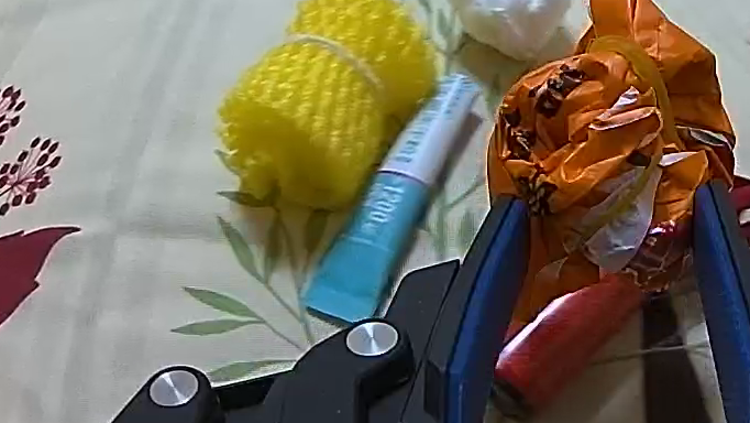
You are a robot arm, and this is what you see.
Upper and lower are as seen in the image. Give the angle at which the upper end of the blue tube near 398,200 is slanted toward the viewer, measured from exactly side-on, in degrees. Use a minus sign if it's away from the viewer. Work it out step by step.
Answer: Ends: upper 472,77; lower 326,324
Axis, lower to upper (right, down, forward): x=0.49, y=-0.80, z=0.35
Result: -23
